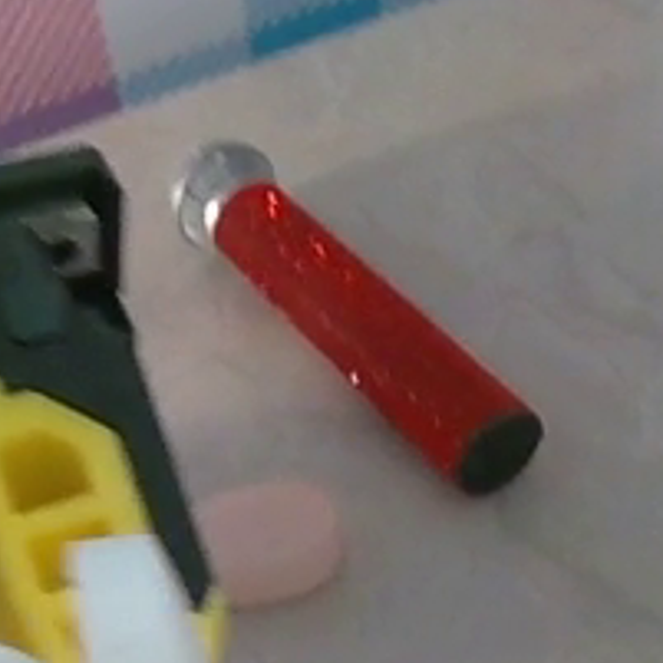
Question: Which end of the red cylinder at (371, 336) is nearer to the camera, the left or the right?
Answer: right

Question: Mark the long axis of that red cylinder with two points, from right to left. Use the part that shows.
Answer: (517, 472) and (225, 200)

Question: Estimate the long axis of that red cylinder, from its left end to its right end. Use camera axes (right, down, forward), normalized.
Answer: (0.54, 0.52, -0.66)

